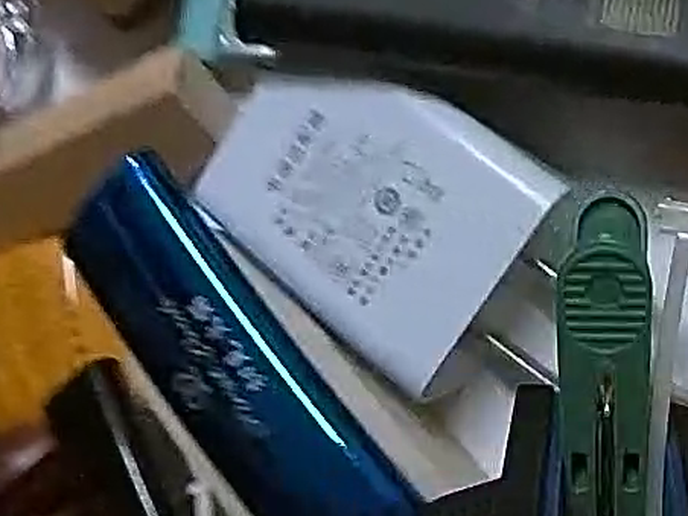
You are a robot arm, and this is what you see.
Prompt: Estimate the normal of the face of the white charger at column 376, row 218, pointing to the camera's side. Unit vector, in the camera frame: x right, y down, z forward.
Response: x=-0.45, y=0.00, z=-0.89

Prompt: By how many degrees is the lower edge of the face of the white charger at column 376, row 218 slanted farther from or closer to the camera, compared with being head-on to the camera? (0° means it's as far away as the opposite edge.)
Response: Closer by 3 degrees.

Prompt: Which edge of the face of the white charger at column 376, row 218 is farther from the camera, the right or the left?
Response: Left.

